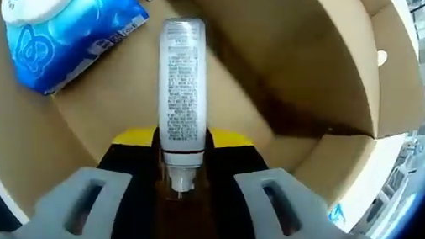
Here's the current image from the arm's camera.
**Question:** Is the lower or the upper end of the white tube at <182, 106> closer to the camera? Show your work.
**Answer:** Ends: upper <183, 18>; lower <180, 192>
Axis, lower to upper (right, down, forward): x=0.03, y=-0.97, z=-0.26
Result: upper

